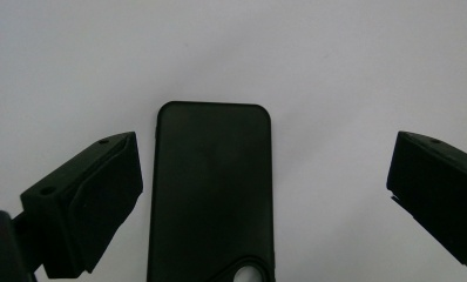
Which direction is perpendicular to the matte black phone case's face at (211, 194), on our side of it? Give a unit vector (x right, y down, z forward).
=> x=0.12, y=-0.22, z=-0.97
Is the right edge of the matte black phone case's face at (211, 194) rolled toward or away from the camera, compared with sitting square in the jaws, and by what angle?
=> 10 deg away
